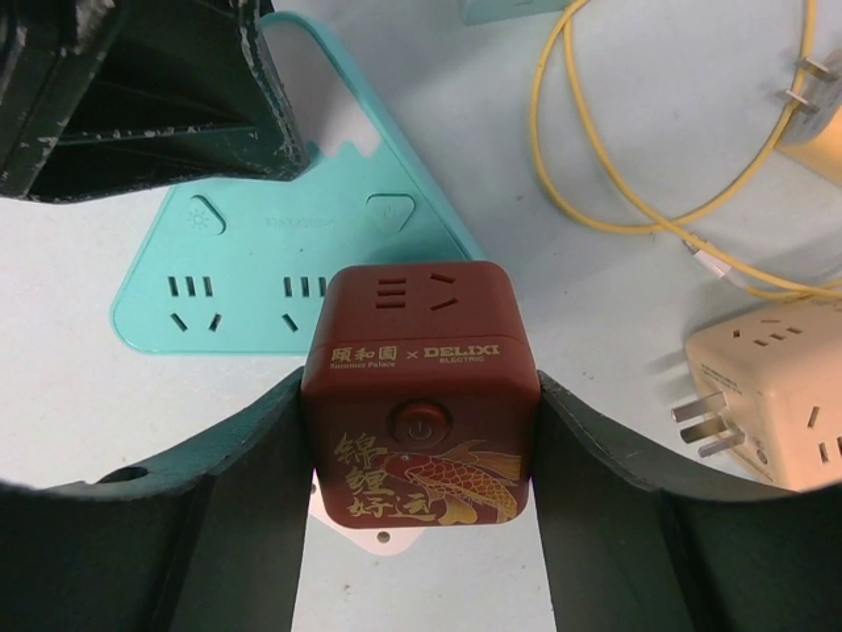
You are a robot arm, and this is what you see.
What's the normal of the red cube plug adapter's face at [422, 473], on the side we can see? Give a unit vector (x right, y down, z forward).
[0.00, 0.46, -0.89]
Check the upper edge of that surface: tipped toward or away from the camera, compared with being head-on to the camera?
toward
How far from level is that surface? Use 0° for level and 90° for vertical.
15 degrees
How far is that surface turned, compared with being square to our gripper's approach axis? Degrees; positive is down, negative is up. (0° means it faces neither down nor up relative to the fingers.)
-23
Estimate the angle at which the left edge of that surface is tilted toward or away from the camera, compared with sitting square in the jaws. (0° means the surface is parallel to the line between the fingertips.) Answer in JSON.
{"direction": "toward", "degrees": 1}
